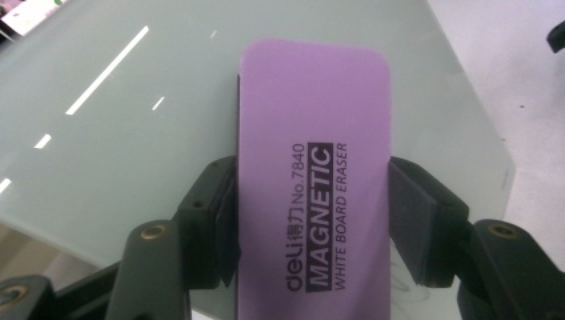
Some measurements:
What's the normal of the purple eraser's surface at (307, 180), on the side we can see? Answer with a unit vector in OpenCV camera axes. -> x=0.15, y=-0.14, z=-0.98
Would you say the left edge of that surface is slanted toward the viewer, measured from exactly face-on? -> Yes
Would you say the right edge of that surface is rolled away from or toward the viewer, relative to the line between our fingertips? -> Away from the viewer
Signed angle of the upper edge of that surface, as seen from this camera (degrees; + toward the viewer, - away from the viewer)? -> -4
